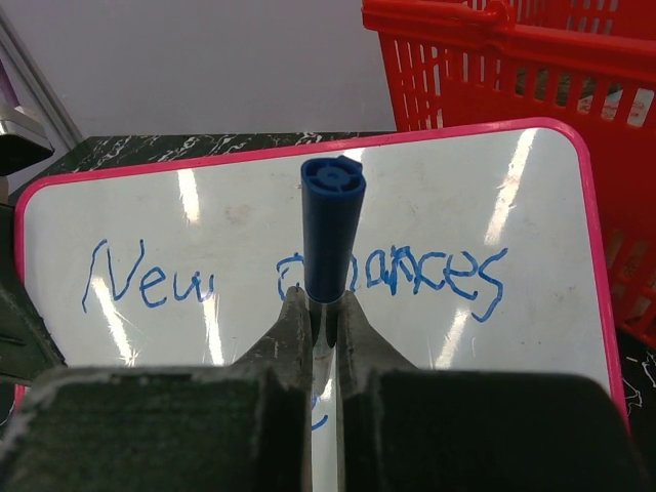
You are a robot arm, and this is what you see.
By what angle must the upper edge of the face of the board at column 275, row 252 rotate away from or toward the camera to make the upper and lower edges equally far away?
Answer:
turn it toward the camera by 4°
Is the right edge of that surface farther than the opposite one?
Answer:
no
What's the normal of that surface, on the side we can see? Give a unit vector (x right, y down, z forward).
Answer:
(-0.12, -0.09, -0.99)
